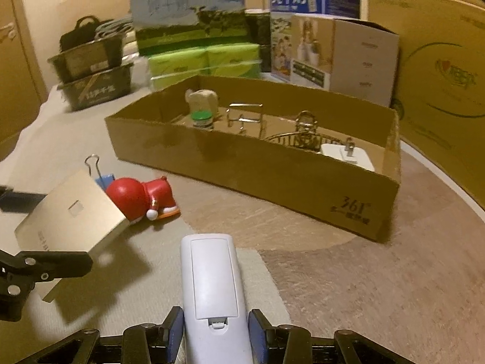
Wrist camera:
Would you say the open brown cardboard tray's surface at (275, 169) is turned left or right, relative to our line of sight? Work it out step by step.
Normal (right, down, forward): [-0.45, 0.54, -0.71]
Result: left
